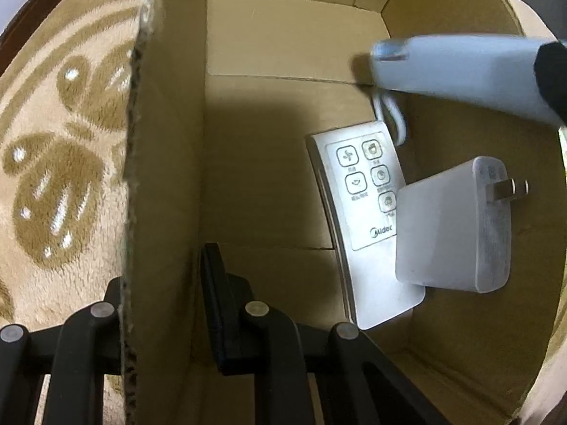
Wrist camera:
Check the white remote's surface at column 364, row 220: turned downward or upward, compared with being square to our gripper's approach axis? upward
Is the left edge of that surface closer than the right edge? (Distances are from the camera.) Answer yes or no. yes
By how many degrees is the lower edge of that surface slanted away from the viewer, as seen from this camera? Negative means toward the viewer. -3
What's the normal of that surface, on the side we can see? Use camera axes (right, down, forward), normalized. (0.14, -0.08, -0.99)
